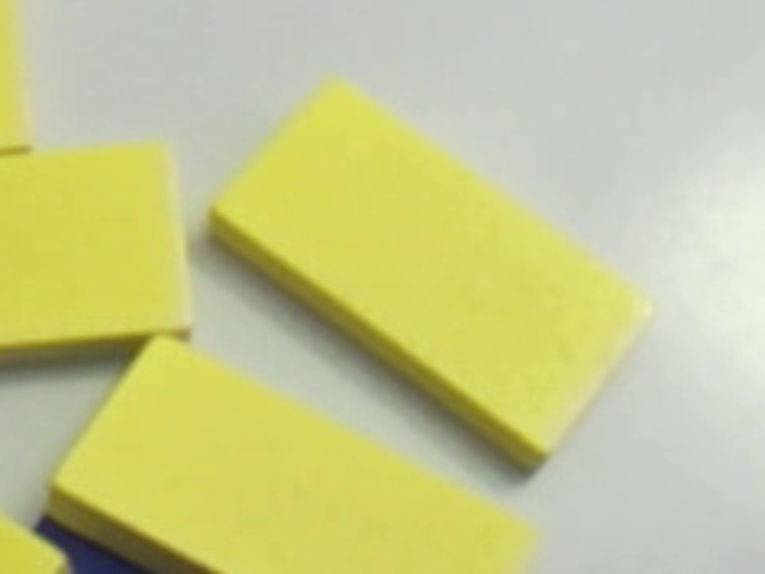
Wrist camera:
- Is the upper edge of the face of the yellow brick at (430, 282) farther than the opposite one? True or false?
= true
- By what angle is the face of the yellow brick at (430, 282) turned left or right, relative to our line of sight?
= 11 degrees right
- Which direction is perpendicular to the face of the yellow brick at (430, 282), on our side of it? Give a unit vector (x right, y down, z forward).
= [0.14, -0.38, -0.91]
